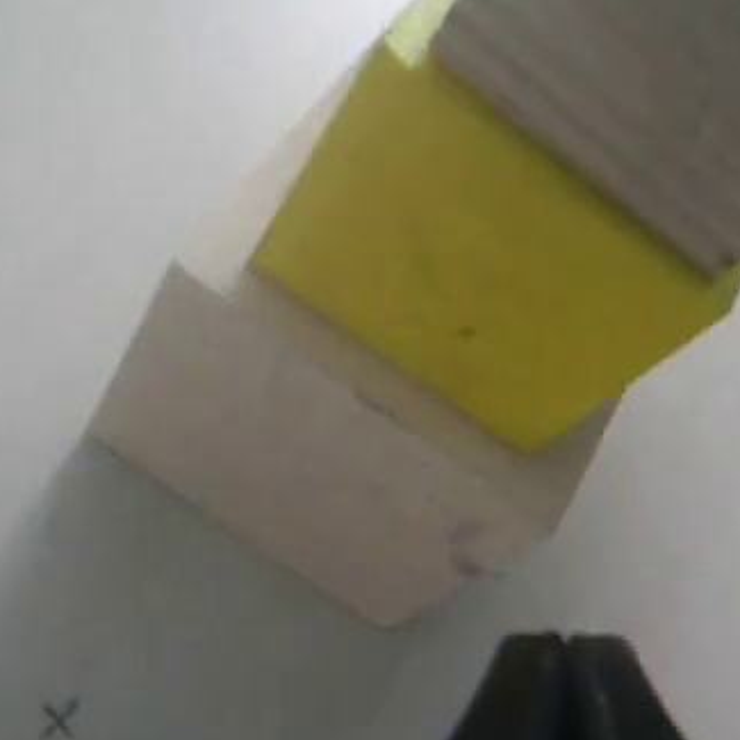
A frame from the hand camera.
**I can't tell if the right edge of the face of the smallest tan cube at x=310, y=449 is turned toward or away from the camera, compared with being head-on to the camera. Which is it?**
toward the camera

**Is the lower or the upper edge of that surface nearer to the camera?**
the upper edge

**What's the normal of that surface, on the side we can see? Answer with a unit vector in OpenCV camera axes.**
(-0.47, 0.69, -0.55)

